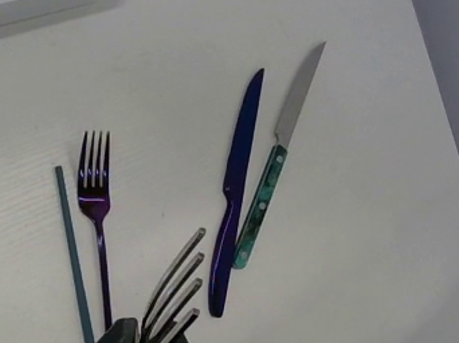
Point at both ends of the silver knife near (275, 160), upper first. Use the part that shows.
(316, 40) and (237, 268)
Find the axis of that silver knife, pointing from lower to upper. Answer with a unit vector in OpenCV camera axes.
(0.31, -0.83, 0.46)
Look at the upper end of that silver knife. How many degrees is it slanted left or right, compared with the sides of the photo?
right by 19°
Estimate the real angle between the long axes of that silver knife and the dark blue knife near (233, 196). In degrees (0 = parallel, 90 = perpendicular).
13°
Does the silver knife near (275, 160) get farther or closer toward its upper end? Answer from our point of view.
farther
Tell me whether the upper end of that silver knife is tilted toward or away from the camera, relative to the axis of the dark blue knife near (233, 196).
away
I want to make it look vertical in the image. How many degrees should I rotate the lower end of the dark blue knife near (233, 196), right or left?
turn it right by 10°
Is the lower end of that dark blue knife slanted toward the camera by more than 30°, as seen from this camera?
no
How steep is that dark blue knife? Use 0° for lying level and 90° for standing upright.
1°
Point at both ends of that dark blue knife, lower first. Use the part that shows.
(213, 316) and (255, 69)
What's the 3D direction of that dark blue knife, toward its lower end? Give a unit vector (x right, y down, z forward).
(-0.15, 0.93, -0.33)
